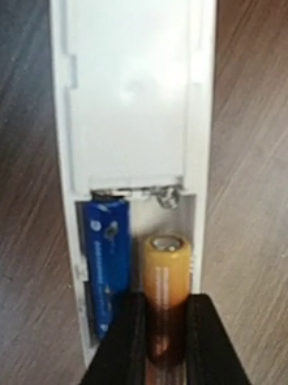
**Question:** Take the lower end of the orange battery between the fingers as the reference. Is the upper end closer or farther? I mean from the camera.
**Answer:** Closer

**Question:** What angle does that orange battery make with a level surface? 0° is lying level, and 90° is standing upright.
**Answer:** 9°

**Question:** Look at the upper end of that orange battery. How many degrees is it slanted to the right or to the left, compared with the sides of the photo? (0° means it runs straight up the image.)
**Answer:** 0°

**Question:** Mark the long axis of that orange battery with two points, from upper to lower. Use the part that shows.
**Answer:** x=166, y=235 and x=167, y=384

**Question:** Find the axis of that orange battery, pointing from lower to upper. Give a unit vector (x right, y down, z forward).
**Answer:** x=-0.02, y=-0.96, z=-0.28

